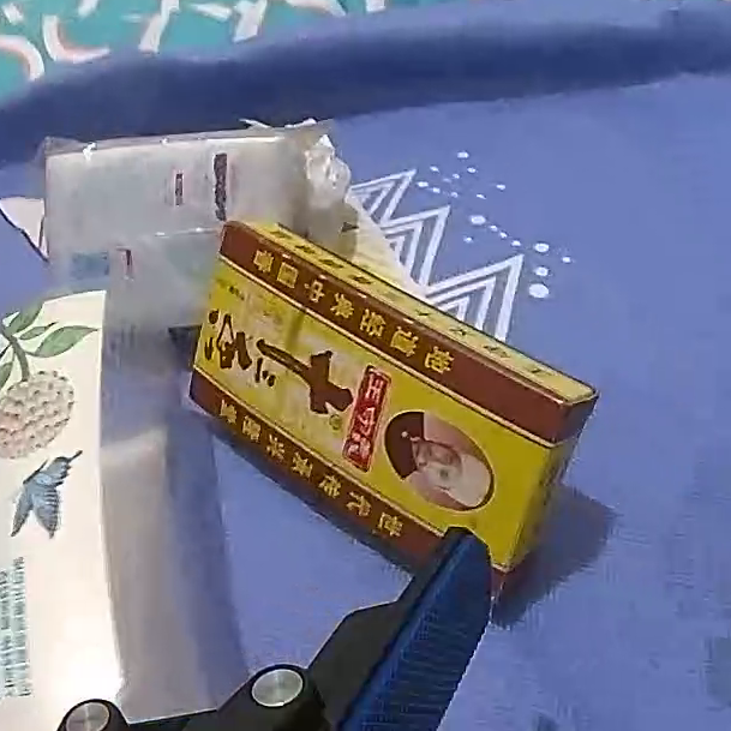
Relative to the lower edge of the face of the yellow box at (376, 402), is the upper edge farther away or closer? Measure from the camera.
Closer.

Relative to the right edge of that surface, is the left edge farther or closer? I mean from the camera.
Farther.

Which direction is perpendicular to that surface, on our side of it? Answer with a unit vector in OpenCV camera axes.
[-0.58, 0.14, -0.80]

